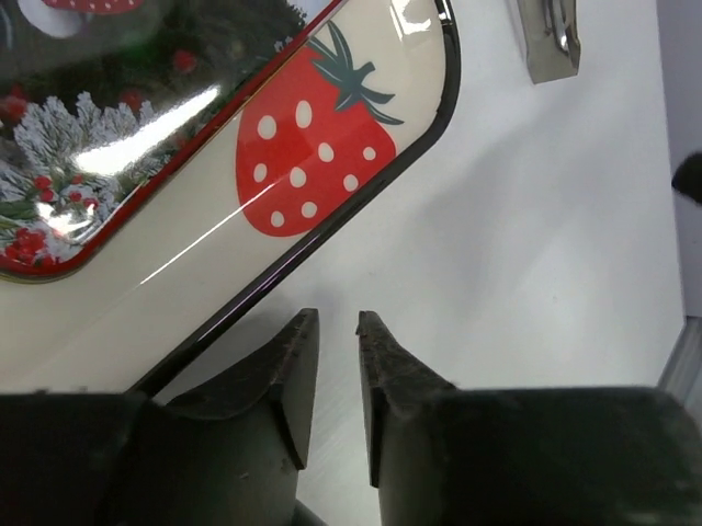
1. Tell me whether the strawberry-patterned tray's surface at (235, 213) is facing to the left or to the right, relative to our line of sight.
right
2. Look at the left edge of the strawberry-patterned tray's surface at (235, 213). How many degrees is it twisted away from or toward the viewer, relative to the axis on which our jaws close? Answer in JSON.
{"direction": "toward", "degrees": 40}
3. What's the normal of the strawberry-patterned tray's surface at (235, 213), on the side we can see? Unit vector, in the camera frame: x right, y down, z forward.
x=0.63, y=0.07, z=-0.77
